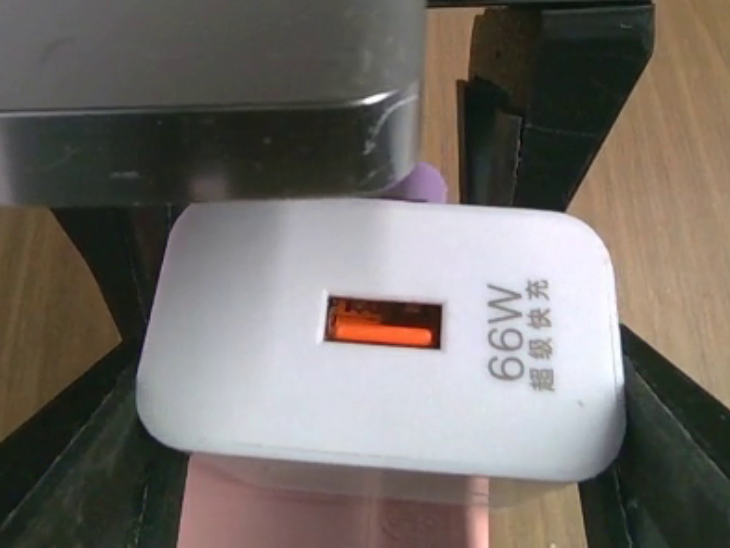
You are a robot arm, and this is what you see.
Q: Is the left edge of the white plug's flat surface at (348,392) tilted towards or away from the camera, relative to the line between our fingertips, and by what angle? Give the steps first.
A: Normal (right, down, forward): [-0.07, -0.25, -0.97]
Line between the fingertips: [1.00, -0.01, -0.03]
Result: away by 2 deg
